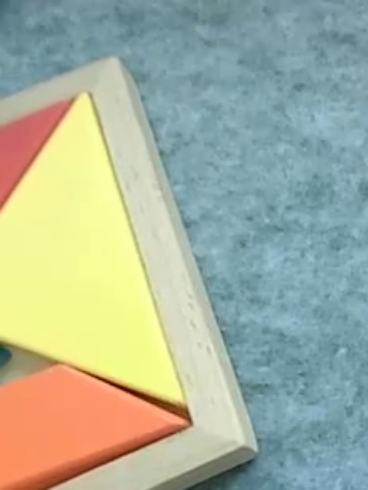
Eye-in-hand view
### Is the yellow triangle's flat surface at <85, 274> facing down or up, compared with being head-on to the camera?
up

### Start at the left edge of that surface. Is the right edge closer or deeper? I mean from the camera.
closer

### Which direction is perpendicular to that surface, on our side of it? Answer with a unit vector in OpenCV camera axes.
x=-0.41, y=-0.50, z=-0.76

